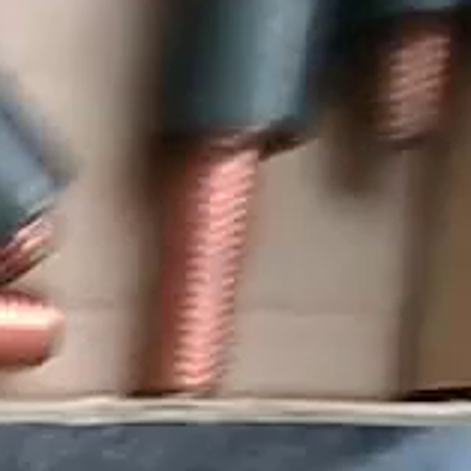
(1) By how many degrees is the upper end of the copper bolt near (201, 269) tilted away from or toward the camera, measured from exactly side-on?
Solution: toward by 1°
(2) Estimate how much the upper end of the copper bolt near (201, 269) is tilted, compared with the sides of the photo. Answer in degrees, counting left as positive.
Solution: -6
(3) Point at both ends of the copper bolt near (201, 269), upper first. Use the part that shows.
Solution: (214, 139) and (188, 394)
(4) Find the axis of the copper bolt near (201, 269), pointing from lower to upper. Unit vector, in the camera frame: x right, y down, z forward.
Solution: x=0.06, y=-1.00, z=0.01
